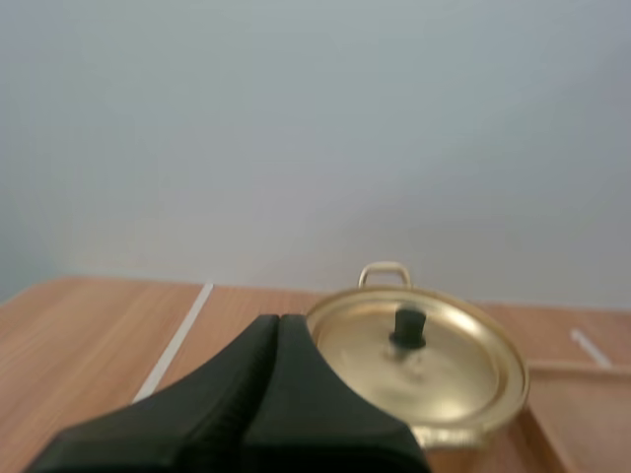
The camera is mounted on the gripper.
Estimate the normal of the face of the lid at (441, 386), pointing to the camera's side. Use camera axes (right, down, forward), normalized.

(0.07, -0.93, -0.36)

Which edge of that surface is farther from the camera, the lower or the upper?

upper

